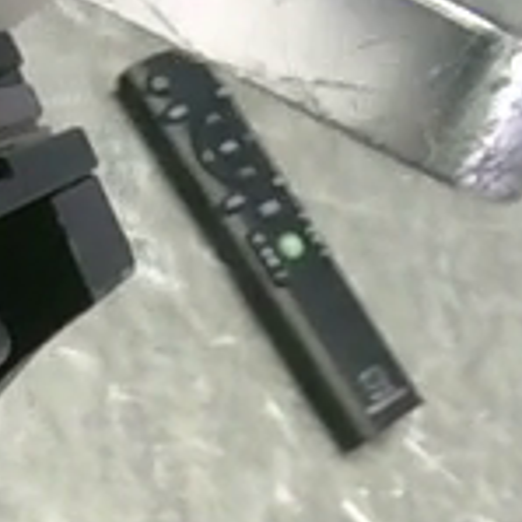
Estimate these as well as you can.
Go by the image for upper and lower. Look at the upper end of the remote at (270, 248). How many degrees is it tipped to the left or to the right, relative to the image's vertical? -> to the left by 33°
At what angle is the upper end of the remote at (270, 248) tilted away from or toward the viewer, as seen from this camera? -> away from the viewer by 9°
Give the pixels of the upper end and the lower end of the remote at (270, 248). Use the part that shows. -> (147, 56) and (385, 429)
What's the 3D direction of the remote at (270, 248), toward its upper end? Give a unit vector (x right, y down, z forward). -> x=-0.56, y=-0.82, z=0.14
